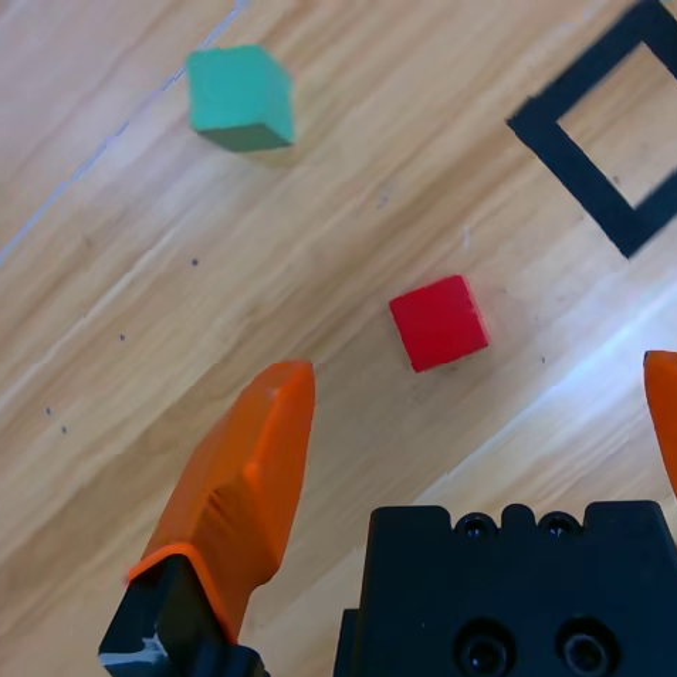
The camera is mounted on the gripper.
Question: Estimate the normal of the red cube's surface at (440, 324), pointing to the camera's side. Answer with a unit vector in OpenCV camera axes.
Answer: x=-0.30, y=0.07, z=-0.95

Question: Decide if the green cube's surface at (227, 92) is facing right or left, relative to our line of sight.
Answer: left

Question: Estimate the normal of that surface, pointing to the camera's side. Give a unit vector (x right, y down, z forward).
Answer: x=-0.28, y=0.04, z=-0.96

